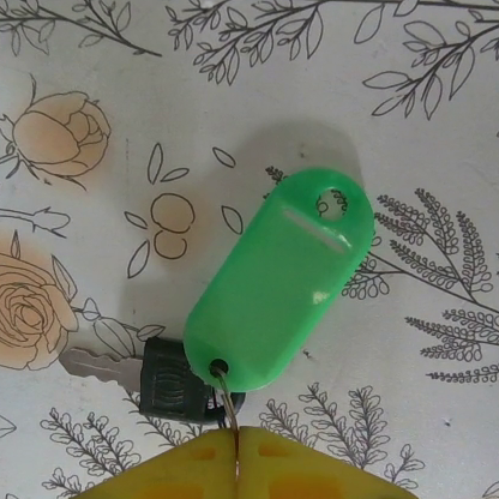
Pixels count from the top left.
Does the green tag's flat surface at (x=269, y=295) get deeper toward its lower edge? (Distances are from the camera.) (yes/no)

Yes

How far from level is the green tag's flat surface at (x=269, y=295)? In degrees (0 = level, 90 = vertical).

3 degrees

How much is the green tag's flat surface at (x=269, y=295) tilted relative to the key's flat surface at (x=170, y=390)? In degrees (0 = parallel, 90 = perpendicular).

2 degrees

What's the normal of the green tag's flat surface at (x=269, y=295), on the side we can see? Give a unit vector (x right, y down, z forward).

[-0.03, 0.15, -0.99]

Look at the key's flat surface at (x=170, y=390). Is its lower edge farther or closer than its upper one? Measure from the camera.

Farther

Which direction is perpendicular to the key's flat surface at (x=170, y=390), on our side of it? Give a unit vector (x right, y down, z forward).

[-0.01, 0.17, -0.99]

